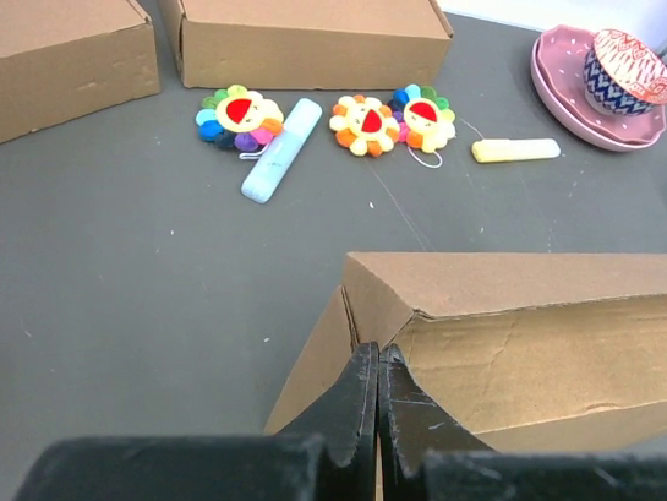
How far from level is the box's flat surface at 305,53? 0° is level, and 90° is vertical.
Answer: 84 degrees
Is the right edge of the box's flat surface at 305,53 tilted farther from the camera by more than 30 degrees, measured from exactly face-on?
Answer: No
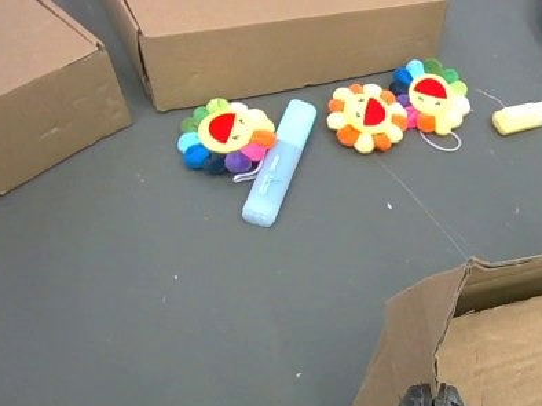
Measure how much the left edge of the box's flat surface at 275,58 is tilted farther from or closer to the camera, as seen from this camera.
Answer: Closer to the camera by 25 degrees
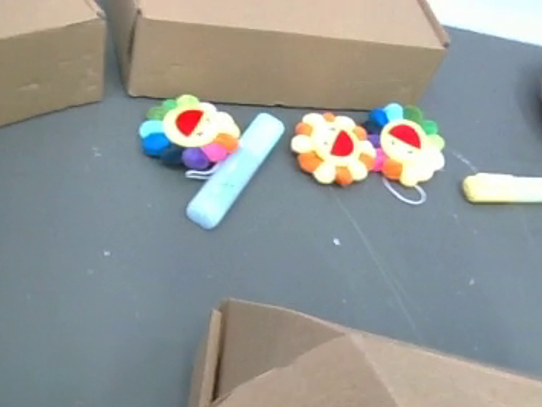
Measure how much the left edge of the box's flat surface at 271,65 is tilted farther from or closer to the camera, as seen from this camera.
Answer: Closer to the camera by 21 degrees
